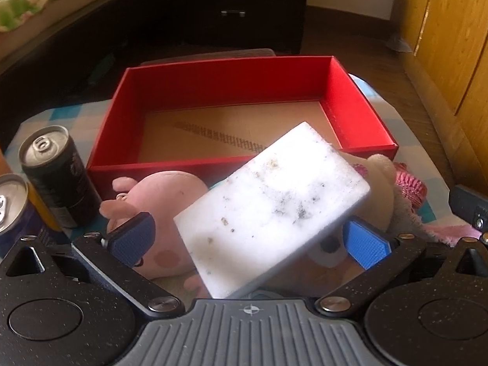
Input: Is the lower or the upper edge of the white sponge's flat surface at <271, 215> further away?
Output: Upper
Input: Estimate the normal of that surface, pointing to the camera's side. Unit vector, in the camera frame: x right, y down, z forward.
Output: [-0.32, -0.40, -0.86]
